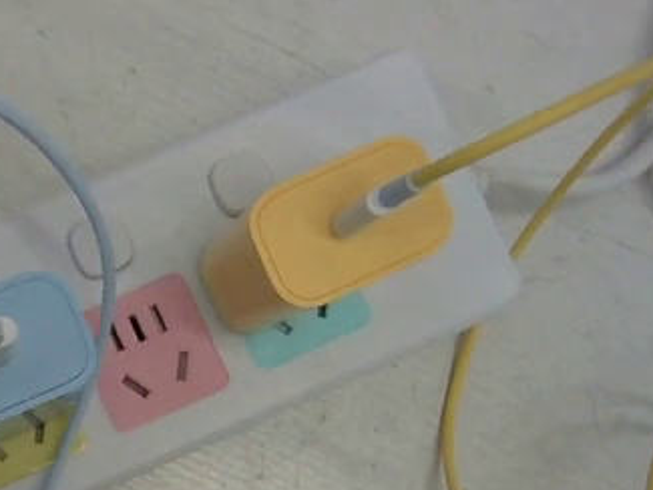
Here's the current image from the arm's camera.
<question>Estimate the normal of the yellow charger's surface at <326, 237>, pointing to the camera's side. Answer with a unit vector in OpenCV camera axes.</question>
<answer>x=0.29, y=-0.28, z=-0.91</answer>
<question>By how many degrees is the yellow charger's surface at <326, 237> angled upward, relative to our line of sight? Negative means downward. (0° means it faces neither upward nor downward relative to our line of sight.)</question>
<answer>18</answer>
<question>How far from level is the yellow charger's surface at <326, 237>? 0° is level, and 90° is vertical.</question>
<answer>4°</answer>
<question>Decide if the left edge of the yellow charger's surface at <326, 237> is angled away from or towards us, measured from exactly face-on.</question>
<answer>Towards</answer>
